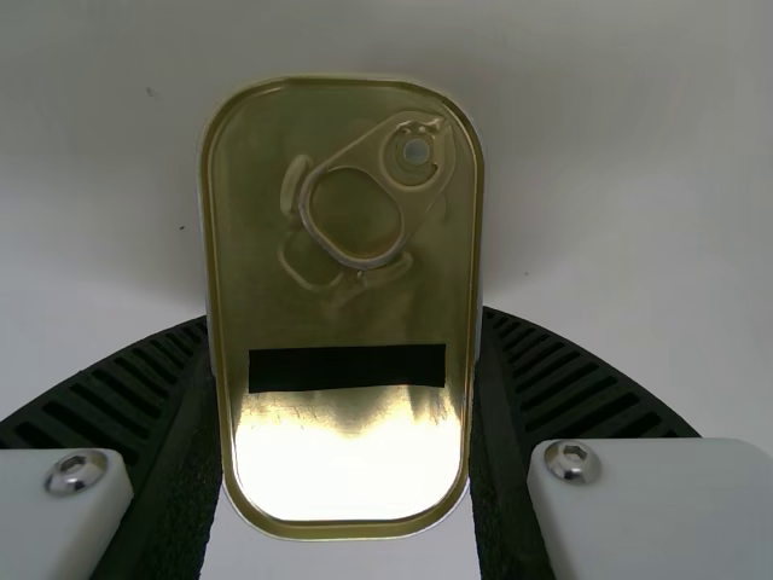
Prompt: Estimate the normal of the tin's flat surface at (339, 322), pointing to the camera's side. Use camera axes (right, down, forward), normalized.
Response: x=0.07, y=0.16, z=-0.98

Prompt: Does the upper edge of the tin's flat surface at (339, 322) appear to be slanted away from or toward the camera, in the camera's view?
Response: Toward the camera.

